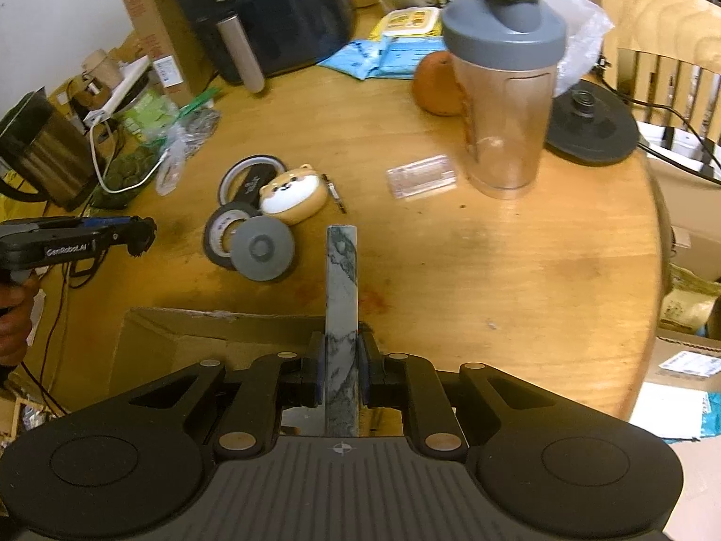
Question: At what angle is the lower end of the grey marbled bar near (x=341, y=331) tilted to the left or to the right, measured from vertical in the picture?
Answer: 0 degrees

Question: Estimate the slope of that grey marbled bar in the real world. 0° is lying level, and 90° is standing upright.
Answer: 10 degrees

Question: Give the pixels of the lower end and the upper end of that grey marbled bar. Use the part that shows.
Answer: (x=342, y=437) and (x=341, y=225)

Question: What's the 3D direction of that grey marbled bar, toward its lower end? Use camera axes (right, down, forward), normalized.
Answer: [0.02, 0.96, -0.28]

